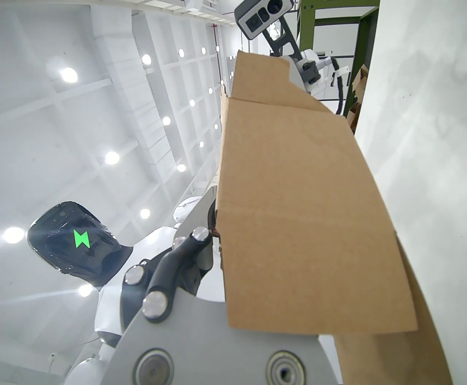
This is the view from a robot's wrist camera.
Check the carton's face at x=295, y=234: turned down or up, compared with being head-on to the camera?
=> Up
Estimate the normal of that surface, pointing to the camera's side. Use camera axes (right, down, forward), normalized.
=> [0.06, -0.49, -0.87]
